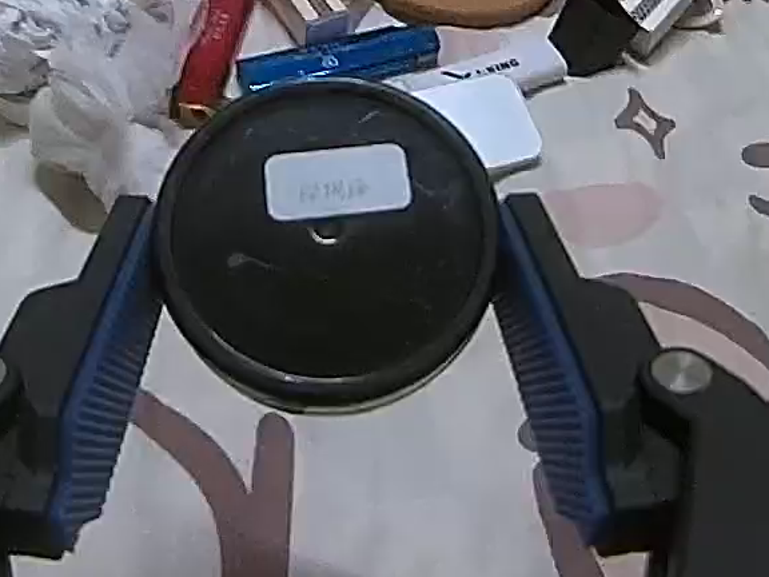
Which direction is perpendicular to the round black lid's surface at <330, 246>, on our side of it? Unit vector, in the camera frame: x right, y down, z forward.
(0.07, -0.22, -0.97)
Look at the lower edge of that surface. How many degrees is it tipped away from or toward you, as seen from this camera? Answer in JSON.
{"direction": "toward", "degrees": 16}
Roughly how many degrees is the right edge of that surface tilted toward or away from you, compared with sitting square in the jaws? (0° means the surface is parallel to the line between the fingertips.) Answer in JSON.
{"direction": "toward", "degrees": 1}
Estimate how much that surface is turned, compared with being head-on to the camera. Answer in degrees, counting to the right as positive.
0
